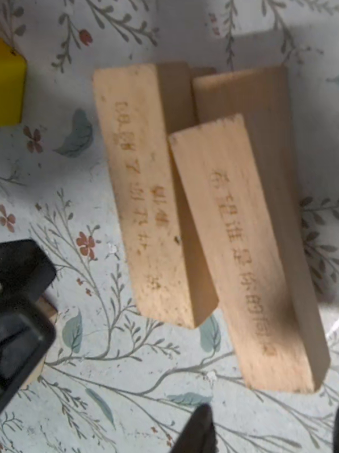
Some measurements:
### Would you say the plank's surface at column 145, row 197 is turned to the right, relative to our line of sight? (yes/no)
no

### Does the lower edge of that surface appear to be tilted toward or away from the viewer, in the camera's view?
away

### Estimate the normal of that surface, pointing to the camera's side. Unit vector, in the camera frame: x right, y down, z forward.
(-0.64, 0.35, -0.69)

